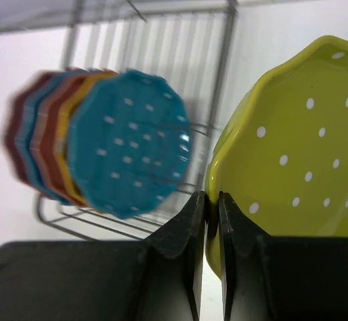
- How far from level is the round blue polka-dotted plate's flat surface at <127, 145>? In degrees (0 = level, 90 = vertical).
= 72 degrees
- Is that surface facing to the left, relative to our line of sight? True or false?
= false
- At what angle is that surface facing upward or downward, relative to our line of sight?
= downward by 5 degrees
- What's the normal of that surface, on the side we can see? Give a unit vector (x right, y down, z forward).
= (0.69, 0.11, -0.72)
